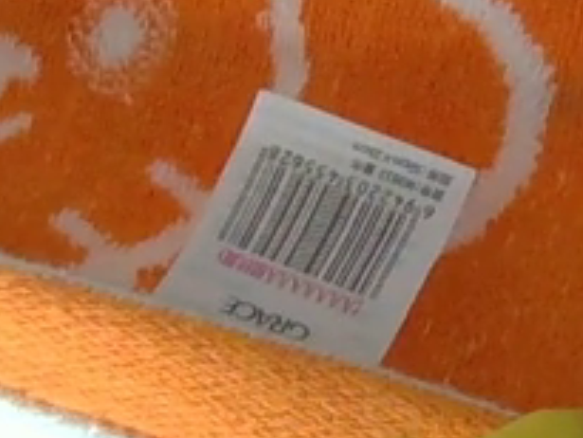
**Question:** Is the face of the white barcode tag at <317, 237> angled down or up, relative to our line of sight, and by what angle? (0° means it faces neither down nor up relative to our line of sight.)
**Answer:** 1° up

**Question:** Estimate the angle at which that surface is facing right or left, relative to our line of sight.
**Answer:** 23° left

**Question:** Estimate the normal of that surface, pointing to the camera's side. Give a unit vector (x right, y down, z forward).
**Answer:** (-0.41, -0.02, -0.91)

